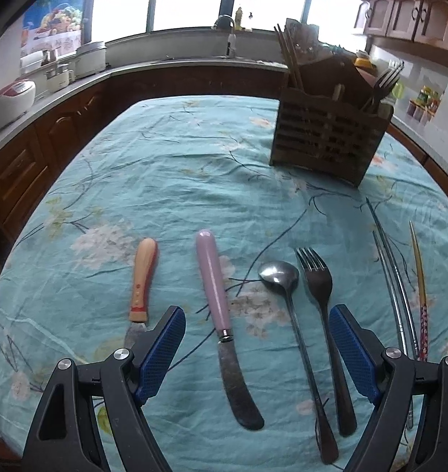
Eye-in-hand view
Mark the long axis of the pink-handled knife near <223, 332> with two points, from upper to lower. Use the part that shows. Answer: <204, 229> and <248, 432>
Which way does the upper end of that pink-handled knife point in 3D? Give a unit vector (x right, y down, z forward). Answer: x=-0.16, y=-0.78, z=0.61
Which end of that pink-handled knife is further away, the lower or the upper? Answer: Upper.
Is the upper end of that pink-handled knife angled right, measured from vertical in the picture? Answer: Nope.
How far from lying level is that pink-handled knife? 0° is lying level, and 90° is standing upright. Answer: 2°.
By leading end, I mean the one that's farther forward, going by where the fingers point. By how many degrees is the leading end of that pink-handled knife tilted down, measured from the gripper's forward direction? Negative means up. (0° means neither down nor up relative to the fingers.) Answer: -41
